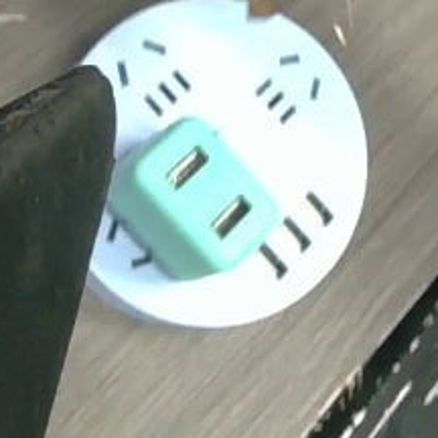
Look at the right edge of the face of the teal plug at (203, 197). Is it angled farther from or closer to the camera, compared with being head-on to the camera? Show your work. Normal (right, down, forward): [0.33, -0.09, -0.94]
Result: Farther.
